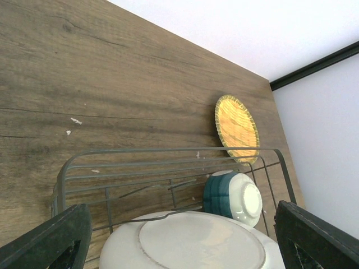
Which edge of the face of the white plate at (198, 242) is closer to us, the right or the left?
left
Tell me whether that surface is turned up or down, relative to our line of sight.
up
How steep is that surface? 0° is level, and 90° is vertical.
65°
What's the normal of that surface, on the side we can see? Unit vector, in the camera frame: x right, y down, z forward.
[0.11, -0.99, -0.08]
